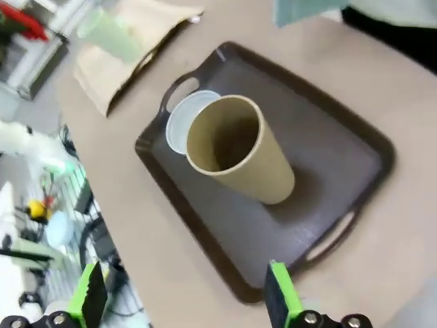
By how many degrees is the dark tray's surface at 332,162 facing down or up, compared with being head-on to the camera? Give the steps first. Normal (right, down, forward): (-0.48, -0.35, -0.81)
Result: up by 21°
